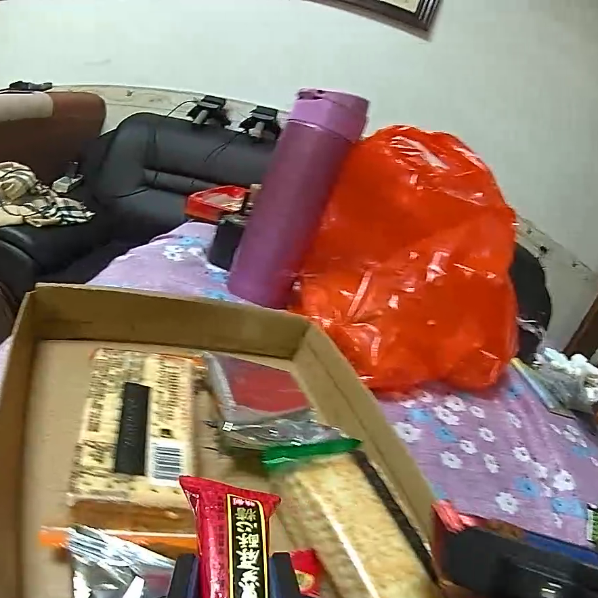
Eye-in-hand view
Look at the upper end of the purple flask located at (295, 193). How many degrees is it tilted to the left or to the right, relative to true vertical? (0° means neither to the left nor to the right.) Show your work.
Ends: upper (339, 88); lower (252, 302)
Axis, lower to upper (right, down, forward): [0.38, -0.90, -0.22]
Up: [0.36, -0.86, -0.37]
Result: 1 degree right.

